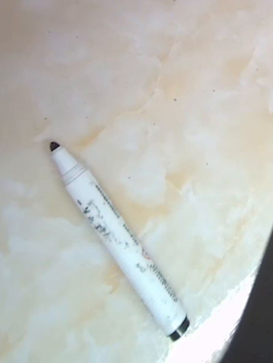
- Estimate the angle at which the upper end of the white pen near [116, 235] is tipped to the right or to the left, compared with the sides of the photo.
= To the left by 34°.
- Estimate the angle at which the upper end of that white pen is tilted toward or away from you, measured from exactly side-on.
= Toward me by 7°.
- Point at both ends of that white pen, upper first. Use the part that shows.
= [53, 141] and [184, 333]
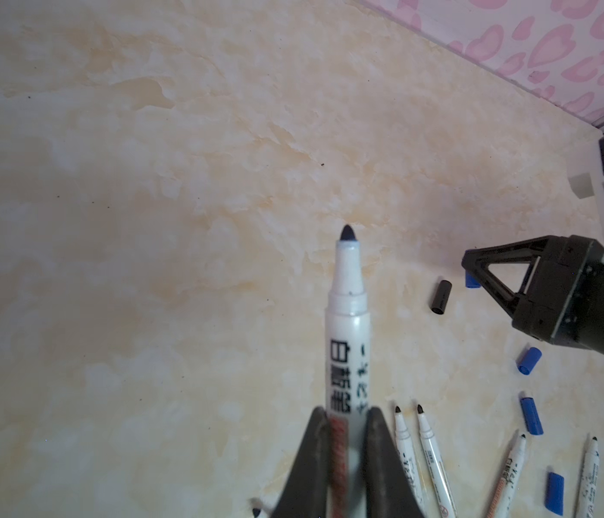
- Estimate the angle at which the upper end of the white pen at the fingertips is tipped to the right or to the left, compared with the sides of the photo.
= 0°.
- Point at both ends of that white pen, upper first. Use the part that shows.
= [347, 225] and [347, 517]
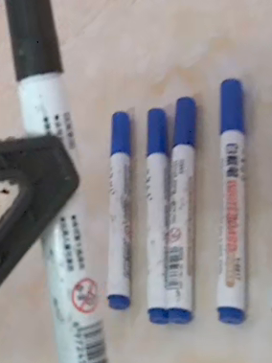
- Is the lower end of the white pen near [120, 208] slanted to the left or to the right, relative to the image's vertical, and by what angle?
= 0°.
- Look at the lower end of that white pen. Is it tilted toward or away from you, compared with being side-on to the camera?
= Toward me.
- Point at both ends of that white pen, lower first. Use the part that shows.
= [119, 309] and [120, 110]
